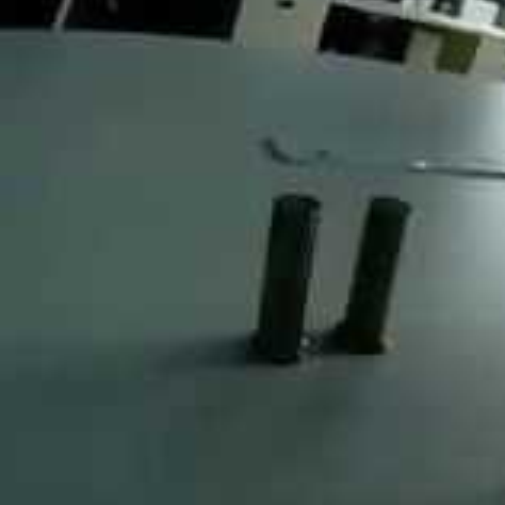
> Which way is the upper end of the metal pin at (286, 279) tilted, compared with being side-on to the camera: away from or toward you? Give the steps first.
Ends: upper (299, 194); lower (277, 363)
Axis, lower to upper (right, down, forward): x=0.10, y=-0.92, z=-0.39
Result: toward
